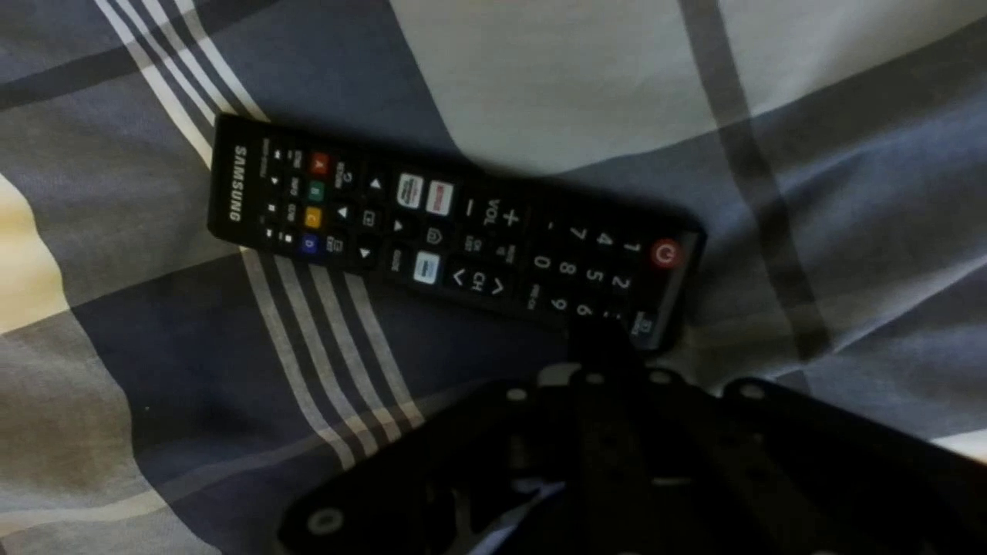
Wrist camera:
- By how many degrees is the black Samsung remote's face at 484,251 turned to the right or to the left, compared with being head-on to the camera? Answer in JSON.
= {"direction": "left", "degrees": 11}
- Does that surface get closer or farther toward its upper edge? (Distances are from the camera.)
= closer
